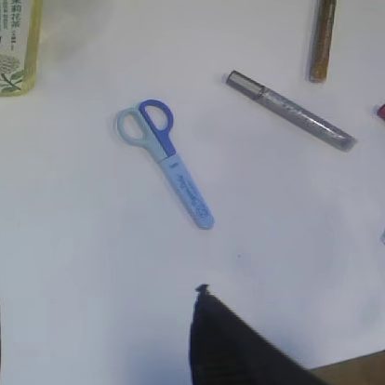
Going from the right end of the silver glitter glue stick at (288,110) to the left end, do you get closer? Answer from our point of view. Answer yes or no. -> yes
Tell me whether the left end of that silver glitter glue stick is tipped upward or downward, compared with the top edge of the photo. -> upward
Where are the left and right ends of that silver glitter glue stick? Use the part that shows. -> (229,74) and (351,148)
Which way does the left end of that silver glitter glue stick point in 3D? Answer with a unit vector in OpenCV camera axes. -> x=-0.83, y=-0.51, z=-0.20
